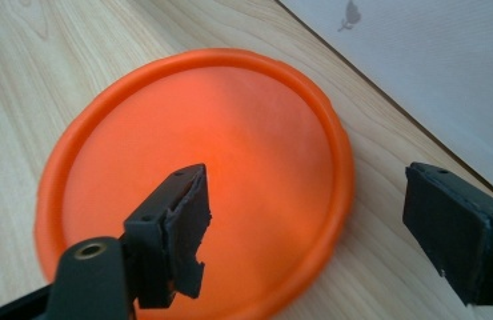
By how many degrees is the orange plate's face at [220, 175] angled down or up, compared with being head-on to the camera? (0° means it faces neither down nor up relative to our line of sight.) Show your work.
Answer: Normal (right, down, forward): x=-0.17, y=-0.40, z=-0.90
Result: up by 21°
